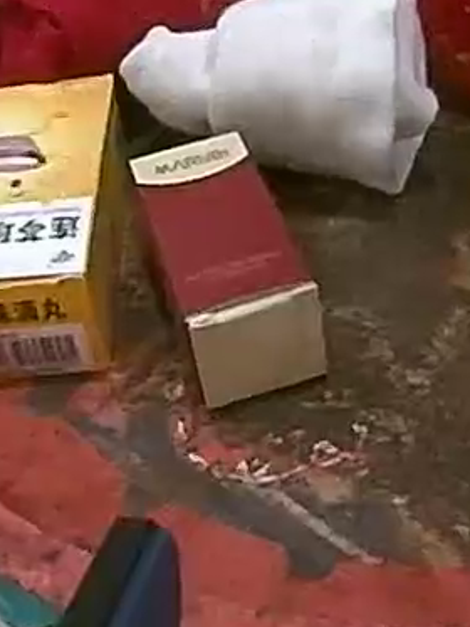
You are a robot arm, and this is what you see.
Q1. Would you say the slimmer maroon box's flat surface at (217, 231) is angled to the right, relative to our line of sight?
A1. No

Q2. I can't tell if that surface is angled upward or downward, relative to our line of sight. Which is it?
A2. Upward

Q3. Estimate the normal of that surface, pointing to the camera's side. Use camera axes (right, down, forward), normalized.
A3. [-0.14, -0.71, -0.69]

